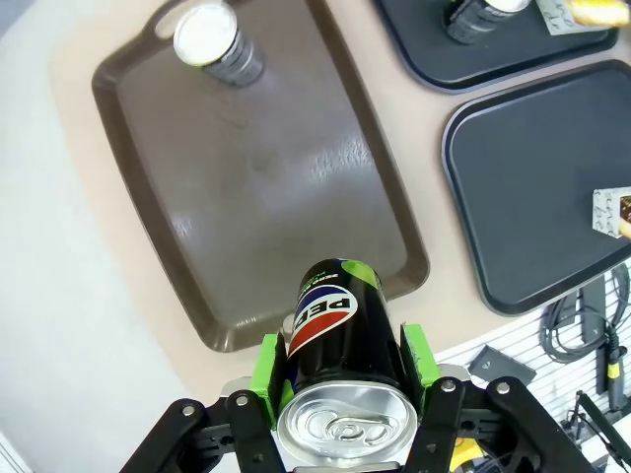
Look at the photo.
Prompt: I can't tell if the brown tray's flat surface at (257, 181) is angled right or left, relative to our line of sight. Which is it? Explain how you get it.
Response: Normal (right, down, forward): (-0.07, 0.26, -0.96)
Result: Left.

